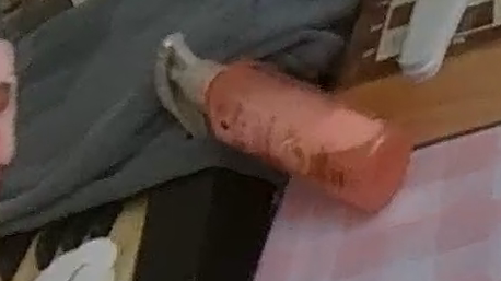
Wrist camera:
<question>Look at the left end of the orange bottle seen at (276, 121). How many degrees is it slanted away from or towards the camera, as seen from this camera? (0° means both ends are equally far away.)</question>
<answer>40 degrees away from the camera</answer>
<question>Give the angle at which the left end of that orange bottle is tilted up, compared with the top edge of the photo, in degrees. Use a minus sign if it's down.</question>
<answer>25</answer>
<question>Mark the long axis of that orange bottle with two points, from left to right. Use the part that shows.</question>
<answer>(152, 61) and (404, 180)</answer>
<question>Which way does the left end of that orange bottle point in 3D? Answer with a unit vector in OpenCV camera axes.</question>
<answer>(-0.70, -0.33, 0.64)</answer>
